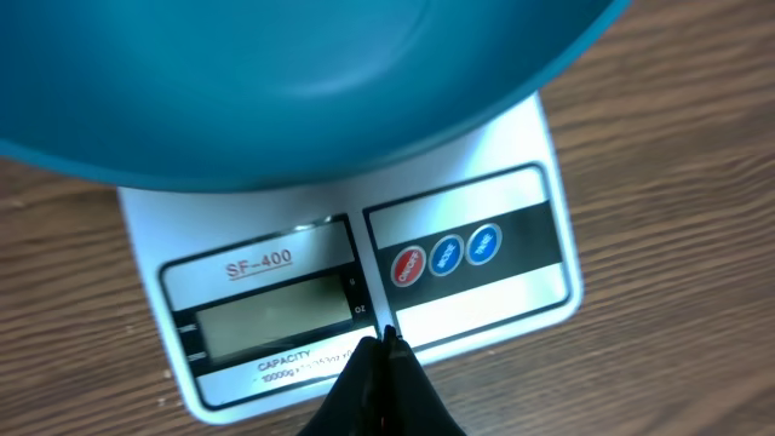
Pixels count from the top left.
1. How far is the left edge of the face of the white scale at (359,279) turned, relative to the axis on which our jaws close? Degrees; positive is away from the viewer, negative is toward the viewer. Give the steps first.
Normal (right, down, forward): (0.08, 0.06, -1.00)
Line between the fingertips: (1.00, 0.01, 0.00)
Result: -5
